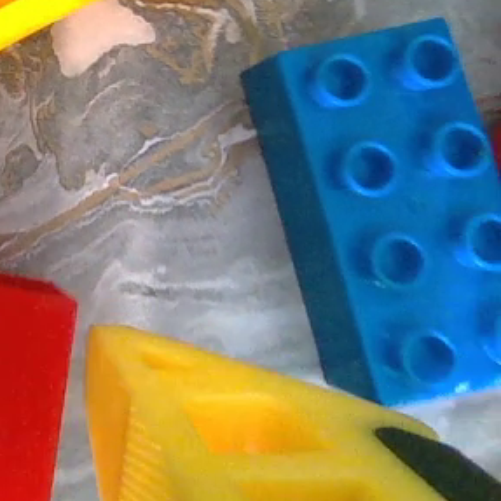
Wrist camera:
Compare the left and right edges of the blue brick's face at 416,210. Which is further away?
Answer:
Right
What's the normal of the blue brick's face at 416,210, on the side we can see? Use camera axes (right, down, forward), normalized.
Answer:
(0.34, 0.02, -0.94)
